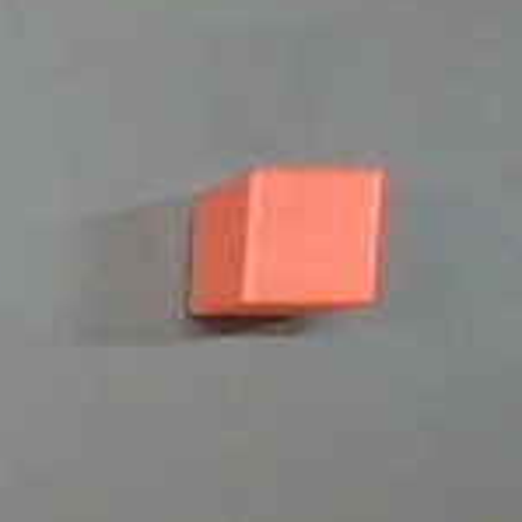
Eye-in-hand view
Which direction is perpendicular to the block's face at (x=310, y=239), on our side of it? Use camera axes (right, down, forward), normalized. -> x=0.41, y=-0.11, z=-0.91
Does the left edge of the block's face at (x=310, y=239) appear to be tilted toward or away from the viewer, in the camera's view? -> toward
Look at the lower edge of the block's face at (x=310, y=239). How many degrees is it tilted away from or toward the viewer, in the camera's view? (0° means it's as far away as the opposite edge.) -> 8° toward
